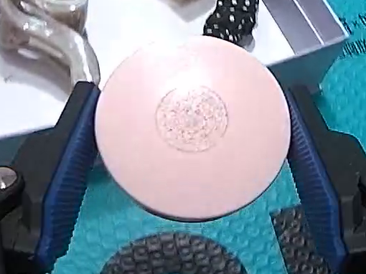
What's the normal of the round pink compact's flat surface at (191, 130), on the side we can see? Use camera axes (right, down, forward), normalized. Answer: x=0.07, y=-0.24, z=-0.97
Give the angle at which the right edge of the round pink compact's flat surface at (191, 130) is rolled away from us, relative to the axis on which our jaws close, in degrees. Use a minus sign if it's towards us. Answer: 3
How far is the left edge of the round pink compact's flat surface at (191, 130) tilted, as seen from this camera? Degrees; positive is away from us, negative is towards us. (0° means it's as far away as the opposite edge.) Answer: -5
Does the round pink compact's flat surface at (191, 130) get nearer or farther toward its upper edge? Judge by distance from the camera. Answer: farther
